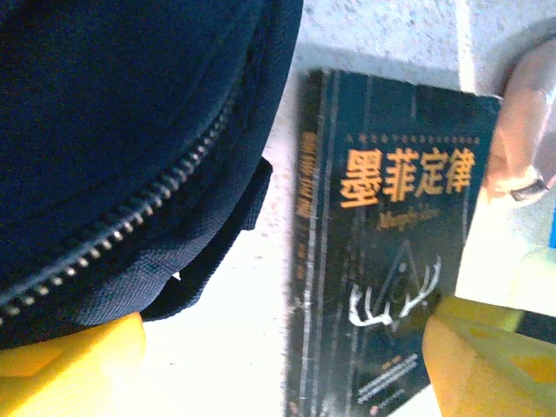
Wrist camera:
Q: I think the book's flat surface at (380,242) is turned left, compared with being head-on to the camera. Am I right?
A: No
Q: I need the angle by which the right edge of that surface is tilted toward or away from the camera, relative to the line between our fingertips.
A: Away from the camera by 35 degrees
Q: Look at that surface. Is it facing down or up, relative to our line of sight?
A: Down
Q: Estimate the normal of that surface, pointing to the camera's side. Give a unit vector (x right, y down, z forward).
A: [0.56, 0.22, -0.80]
